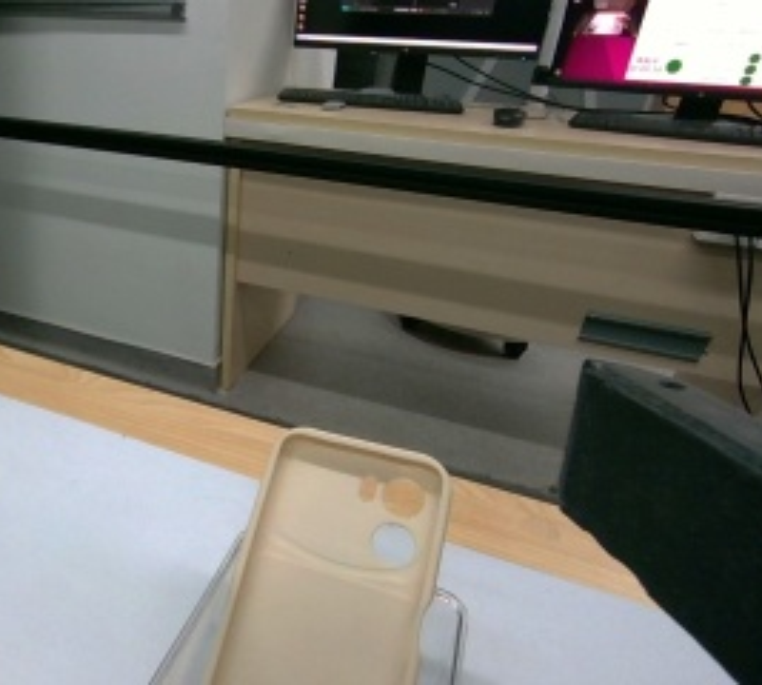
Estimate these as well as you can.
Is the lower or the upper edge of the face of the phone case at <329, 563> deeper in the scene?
Upper
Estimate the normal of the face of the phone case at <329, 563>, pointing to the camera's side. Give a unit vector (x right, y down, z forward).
(0.05, -0.49, -0.87)
